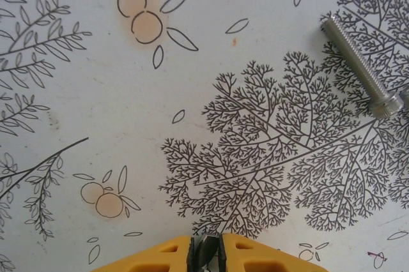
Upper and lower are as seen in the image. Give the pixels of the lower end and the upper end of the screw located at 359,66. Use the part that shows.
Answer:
391,115 and 328,18
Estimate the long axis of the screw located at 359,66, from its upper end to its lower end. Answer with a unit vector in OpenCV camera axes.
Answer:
(0.60, 0.79, 0.06)
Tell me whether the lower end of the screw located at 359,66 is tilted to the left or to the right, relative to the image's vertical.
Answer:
to the right
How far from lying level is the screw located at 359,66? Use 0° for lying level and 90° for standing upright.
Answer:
6 degrees
